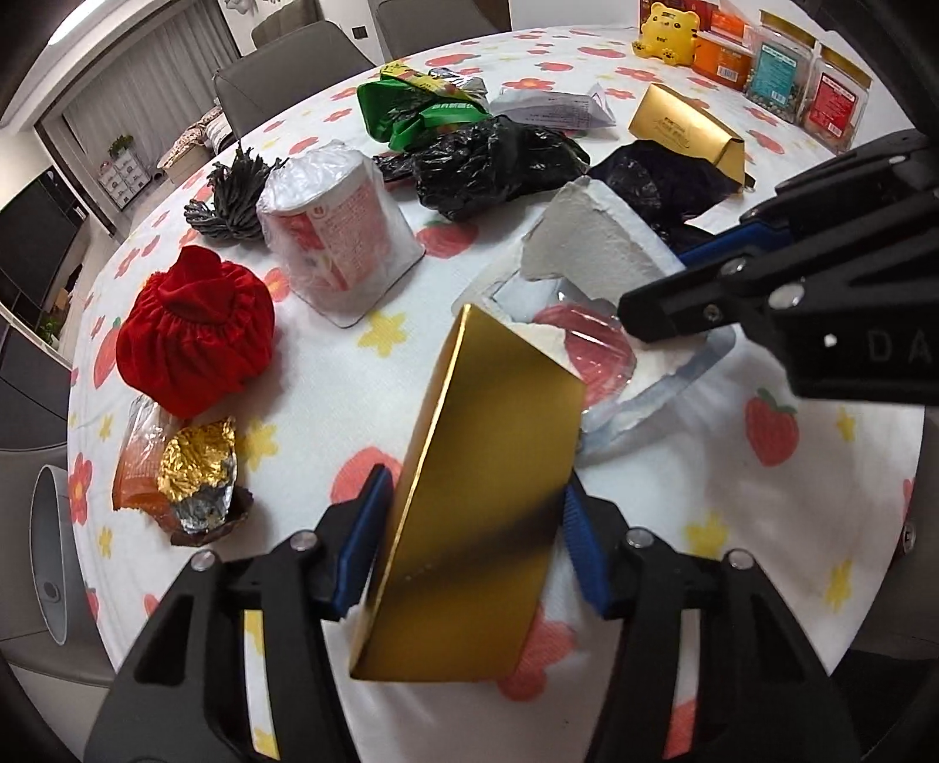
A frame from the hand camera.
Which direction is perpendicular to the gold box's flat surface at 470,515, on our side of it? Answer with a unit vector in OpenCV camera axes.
[0.48, -0.14, -0.87]
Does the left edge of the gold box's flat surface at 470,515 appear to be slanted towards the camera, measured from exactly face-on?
Yep.
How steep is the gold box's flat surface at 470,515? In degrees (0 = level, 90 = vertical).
40 degrees.
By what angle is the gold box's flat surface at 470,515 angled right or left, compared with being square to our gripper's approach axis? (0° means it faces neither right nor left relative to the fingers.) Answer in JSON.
{"direction": "right", "degrees": 31}
